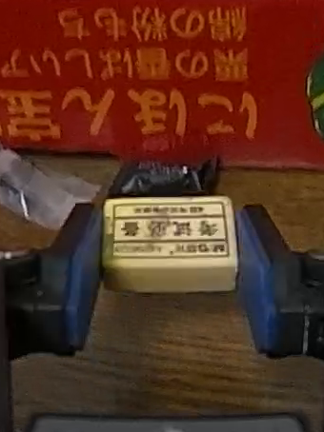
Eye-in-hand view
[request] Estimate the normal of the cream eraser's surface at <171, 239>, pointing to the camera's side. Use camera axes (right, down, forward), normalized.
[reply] [-0.03, -0.64, -0.77]
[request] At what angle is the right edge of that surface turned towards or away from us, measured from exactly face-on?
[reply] Towards us by 1 degree.
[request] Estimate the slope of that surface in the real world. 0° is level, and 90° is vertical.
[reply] 9 degrees.
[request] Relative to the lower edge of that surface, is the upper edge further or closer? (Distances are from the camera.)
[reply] Further.
